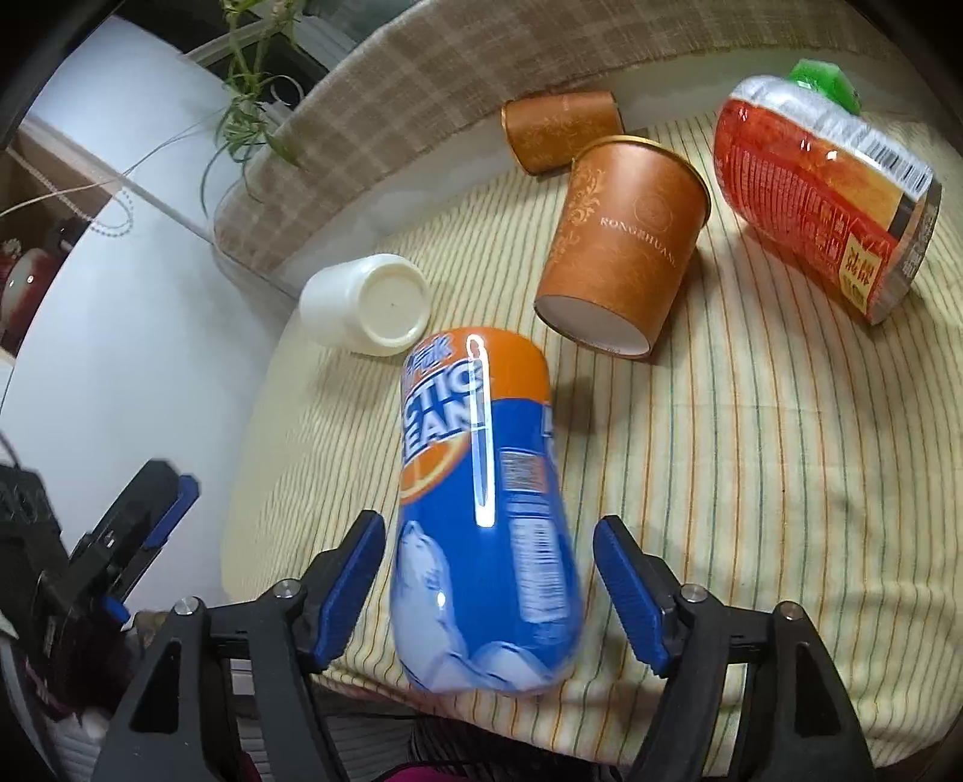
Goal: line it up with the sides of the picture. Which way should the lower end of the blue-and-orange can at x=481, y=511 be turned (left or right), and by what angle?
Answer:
Turn it left by 2 degrees.
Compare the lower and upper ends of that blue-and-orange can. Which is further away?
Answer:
Upper.
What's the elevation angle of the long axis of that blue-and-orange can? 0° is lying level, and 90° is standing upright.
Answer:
0 degrees.
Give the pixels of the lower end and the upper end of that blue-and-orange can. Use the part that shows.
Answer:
x=488, y=692 and x=474, y=327
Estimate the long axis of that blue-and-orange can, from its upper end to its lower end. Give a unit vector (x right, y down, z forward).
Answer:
(0.03, 0.83, -0.55)
